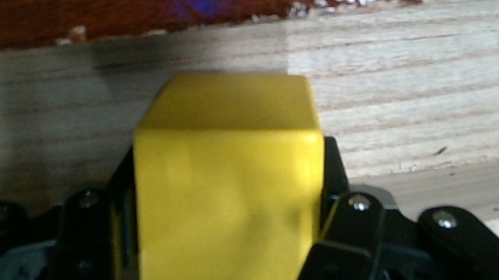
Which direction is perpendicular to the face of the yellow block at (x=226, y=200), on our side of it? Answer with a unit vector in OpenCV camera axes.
x=-0.02, y=0.38, z=-0.92
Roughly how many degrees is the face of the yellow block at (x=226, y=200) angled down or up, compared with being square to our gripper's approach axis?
2° up
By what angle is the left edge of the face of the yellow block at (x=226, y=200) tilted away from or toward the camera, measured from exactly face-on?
4° away from the camera
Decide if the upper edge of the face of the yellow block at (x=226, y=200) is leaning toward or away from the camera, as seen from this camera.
toward the camera
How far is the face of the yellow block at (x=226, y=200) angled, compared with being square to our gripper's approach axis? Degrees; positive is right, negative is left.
1
